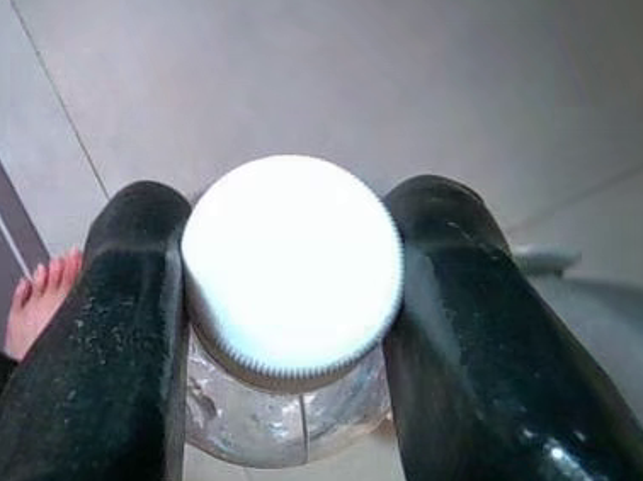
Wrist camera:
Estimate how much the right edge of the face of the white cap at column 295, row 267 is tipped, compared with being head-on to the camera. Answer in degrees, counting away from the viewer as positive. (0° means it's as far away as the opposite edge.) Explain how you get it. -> Normal (right, down, forward): [0.07, -0.31, -0.95]
Result: 2
